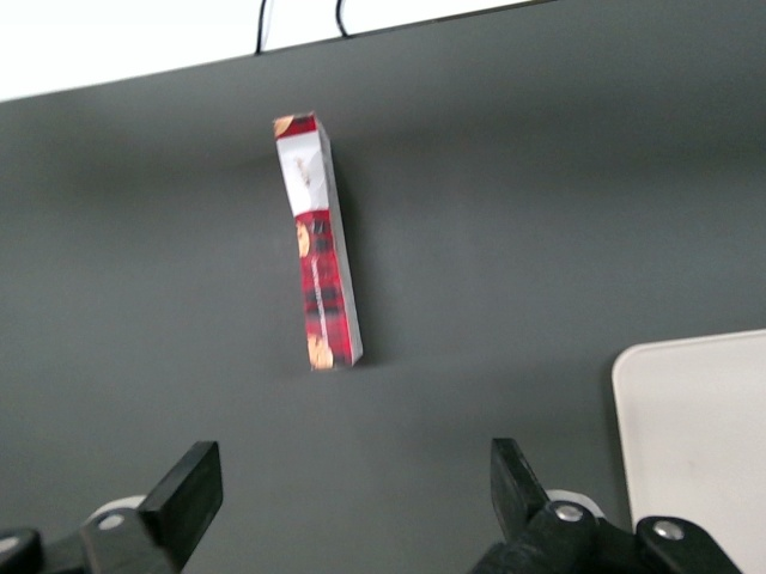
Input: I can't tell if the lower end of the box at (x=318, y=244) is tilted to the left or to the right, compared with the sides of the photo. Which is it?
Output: right
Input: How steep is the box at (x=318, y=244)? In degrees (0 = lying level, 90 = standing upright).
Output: 2°
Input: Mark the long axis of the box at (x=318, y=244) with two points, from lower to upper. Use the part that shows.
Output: (x=337, y=367) and (x=299, y=114)
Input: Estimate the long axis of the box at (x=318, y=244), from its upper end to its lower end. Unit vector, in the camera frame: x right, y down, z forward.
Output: x=0.15, y=0.99, z=-0.03
